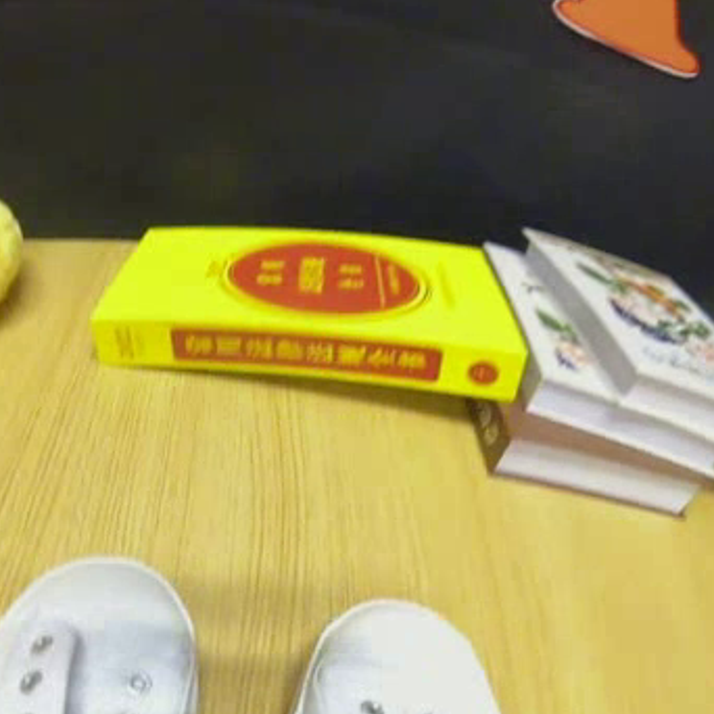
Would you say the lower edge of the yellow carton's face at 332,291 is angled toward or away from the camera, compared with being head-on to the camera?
toward

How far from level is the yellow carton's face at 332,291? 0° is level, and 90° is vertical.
6 degrees

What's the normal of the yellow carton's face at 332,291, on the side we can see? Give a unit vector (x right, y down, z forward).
[0.08, -0.82, -0.57]

